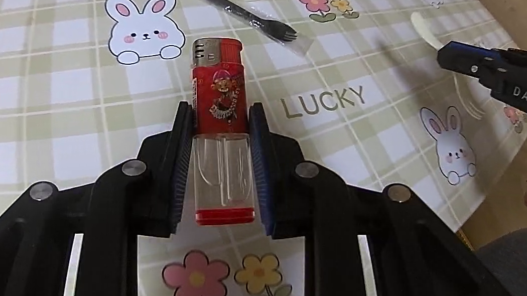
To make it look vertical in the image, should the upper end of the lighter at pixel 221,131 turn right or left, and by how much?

turn it right by 3°

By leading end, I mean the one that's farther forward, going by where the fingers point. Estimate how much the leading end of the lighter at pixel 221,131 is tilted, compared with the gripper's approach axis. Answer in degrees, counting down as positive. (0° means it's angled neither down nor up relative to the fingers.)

-44

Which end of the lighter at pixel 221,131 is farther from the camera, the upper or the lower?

upper

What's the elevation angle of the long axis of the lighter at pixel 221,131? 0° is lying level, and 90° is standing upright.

14°

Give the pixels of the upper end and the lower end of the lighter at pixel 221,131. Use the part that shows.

216,37 and 226,224

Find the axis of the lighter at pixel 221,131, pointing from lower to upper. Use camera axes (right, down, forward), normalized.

[-0.10, -0.99, 0.14]

